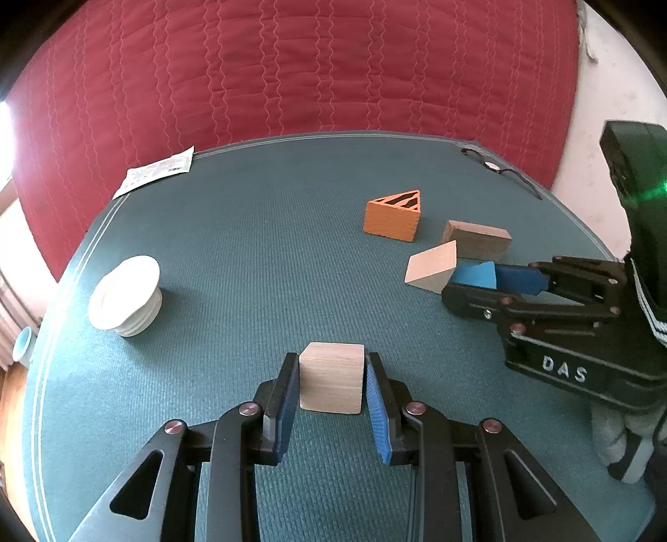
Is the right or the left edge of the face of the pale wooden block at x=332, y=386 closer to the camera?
Right.
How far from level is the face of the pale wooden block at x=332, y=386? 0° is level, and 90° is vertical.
49 deg.
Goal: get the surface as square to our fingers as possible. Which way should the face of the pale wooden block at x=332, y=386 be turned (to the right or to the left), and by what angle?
Turn it 7 deg right.
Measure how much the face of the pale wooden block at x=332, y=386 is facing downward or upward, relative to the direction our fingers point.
7 deg up.
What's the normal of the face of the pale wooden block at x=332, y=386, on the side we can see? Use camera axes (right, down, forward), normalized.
[-0.12, 0.06, -0.99]
